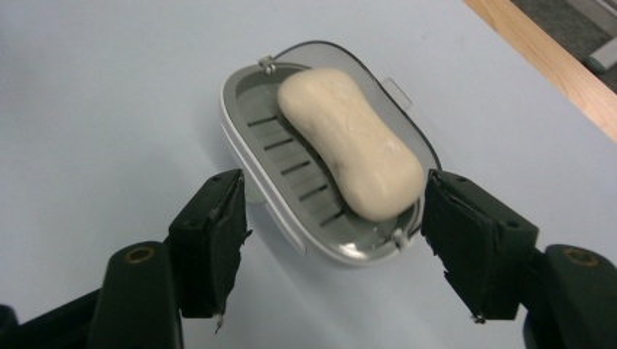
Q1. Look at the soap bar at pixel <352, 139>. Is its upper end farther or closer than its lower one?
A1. farther

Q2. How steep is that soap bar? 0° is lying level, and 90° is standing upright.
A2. 1 degree

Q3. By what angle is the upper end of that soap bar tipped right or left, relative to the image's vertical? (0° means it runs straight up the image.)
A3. 36 degrees left

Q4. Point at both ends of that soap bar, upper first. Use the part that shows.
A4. <300, 67> and <403, 210>

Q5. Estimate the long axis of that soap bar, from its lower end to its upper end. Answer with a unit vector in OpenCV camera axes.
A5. (-0.53, -0.81, 0.25)

